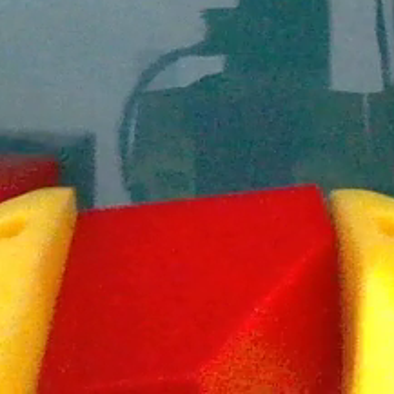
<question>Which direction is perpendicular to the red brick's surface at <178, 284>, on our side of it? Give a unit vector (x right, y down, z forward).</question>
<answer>[-0.11, -0.90, -0.42]</answer>
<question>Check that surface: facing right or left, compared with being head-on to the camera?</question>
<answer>left</answer>
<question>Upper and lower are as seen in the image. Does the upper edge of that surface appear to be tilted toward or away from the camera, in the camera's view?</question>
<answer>away</answer>
